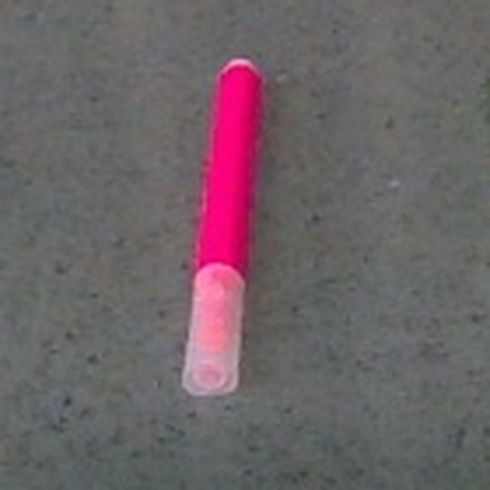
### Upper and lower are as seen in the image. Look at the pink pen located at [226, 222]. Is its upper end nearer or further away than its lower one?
Further away

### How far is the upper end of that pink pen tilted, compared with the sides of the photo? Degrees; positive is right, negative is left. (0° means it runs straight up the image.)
7

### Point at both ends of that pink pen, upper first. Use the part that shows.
[244, 61] and [205, 394]

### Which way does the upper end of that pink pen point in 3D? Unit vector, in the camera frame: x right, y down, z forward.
(0.06, -0.73, 0.68)

